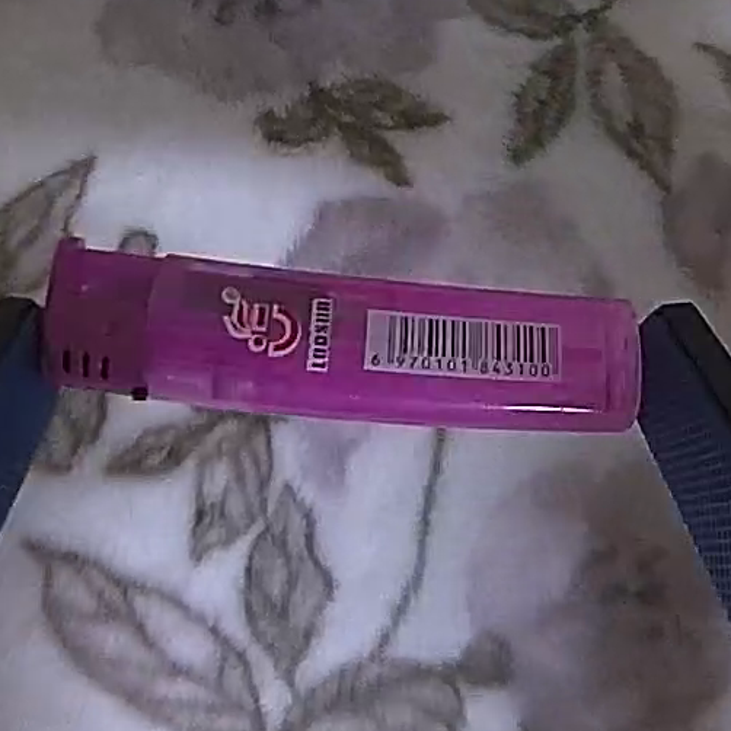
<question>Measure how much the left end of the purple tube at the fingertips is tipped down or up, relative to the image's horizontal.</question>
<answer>6° up.</answer>
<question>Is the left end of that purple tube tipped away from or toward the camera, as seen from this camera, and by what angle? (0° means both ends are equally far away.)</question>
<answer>1° toward the camera.</answer>
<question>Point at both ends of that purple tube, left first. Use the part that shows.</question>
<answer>x=43, y=307 and x=641, y=372</answer>
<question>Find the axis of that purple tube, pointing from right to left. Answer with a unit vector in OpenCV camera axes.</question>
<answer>(-0.99, -0.11, -0.05)</answer>
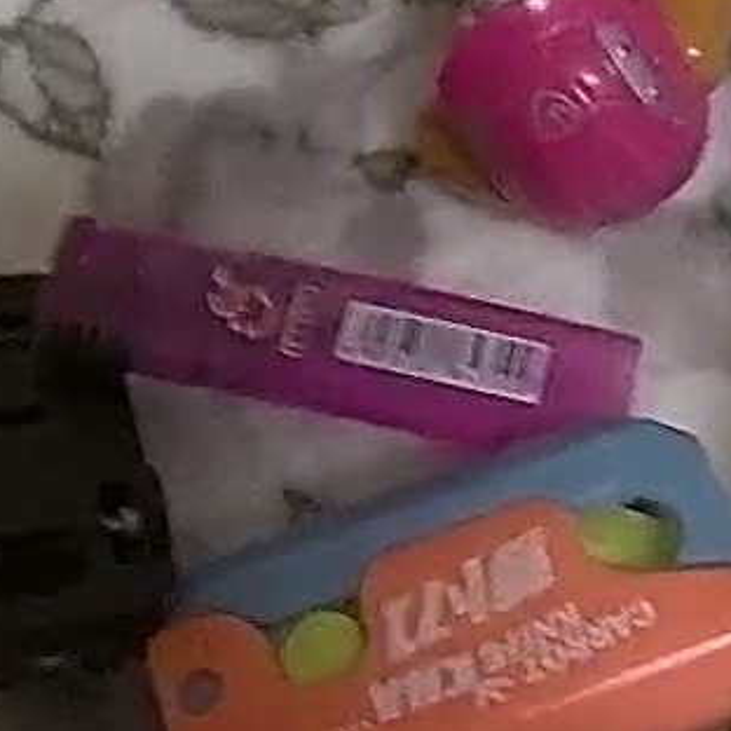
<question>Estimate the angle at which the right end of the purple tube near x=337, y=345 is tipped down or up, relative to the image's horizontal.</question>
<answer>11° down.</answer>
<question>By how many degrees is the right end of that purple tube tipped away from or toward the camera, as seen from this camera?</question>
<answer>10° toward the camera.</answer>
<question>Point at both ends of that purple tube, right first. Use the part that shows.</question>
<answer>x=631, y=406 and x=43, y=290</answer>
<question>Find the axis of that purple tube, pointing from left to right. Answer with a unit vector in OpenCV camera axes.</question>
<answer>(0.97, 0.20, -0.14)</answer>
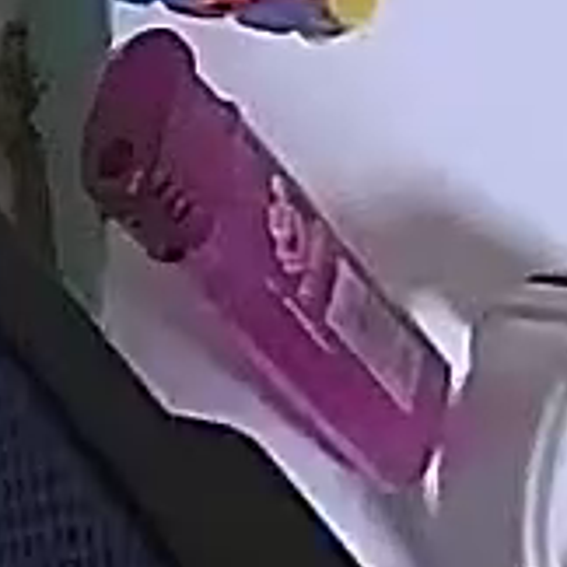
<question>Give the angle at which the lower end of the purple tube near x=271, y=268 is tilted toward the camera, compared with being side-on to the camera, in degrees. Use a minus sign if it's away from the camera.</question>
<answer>-48</answer>
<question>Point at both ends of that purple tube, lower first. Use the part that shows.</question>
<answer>x=444, y=466 and x=91, y=72</answer>
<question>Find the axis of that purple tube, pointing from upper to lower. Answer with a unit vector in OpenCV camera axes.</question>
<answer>(0.47, 0.49, 0.74)</answer>
